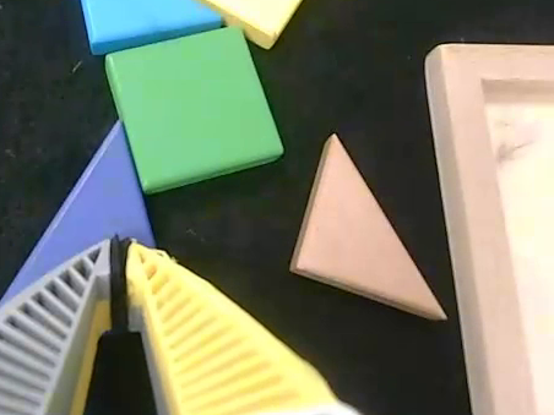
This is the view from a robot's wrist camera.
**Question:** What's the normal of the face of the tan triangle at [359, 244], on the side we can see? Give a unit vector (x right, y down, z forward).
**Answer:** x=0.23, y=-0.25, z=-0.94

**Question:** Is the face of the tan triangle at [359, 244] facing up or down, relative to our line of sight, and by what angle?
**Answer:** Up by 12°

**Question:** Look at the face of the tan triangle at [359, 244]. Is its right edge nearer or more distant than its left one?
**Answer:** More distant

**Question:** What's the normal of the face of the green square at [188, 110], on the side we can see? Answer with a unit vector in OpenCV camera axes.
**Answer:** x=0.27, y=-0.20, z=-0.94

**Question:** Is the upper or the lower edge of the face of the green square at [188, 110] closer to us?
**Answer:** Lower

